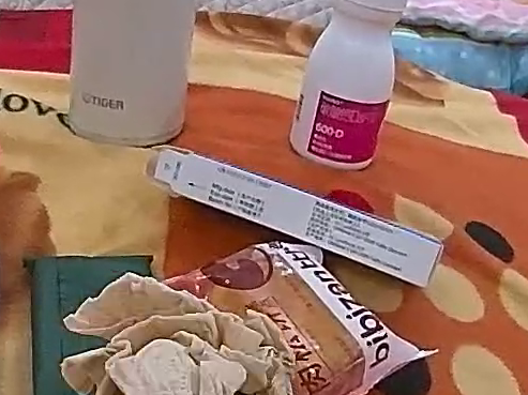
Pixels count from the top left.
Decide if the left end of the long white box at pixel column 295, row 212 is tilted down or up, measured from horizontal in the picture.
up
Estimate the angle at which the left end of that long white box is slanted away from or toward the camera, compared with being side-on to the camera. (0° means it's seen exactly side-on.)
away from the camera by 5°
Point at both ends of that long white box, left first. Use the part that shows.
column 153, row 161 and column 435, row 267
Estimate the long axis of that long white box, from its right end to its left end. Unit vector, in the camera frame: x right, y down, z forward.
(-0.93, -0.34, 0.14)
